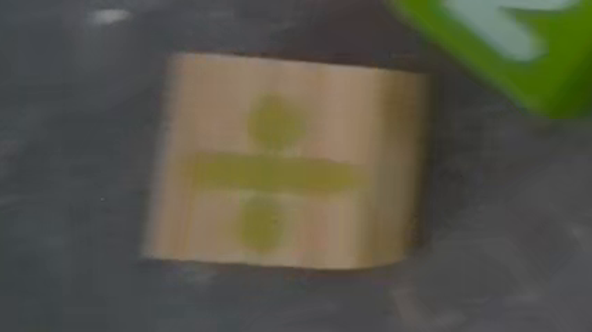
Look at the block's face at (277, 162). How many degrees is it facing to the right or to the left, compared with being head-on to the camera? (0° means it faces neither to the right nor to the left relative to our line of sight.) 34 deg to the left
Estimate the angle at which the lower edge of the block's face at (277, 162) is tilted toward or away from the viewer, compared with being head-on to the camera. 0 deg
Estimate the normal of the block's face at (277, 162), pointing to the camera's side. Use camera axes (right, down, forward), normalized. x=-0.55, y=0.00, z=-0.83
